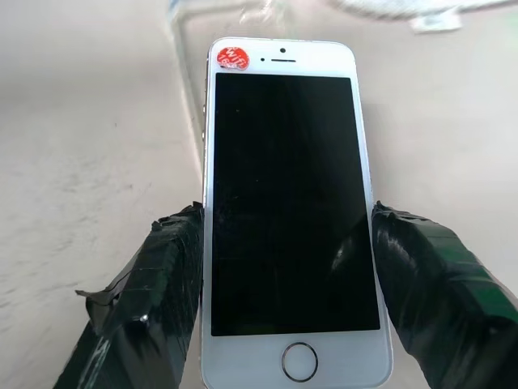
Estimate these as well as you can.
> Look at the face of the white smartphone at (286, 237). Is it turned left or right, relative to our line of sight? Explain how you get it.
Normal (right, down, forward): [0.07, -0.32, -0.94]
Result: Right.
